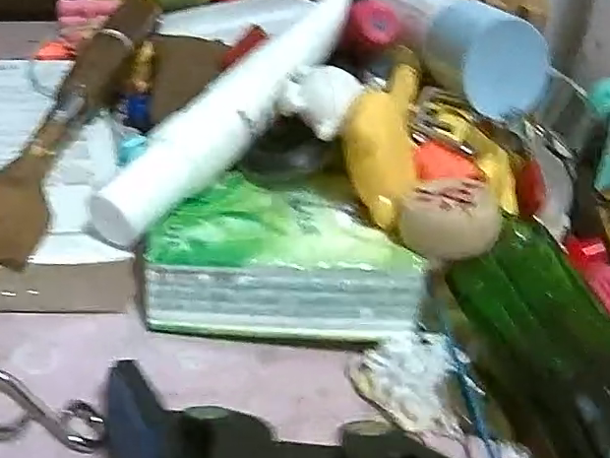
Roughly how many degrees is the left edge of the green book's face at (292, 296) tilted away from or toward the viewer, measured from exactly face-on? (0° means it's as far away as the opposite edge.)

5° toward

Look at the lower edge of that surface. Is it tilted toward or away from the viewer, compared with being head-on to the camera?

Away

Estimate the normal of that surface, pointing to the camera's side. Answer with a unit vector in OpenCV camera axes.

(0.09, 0.42, -0.90)

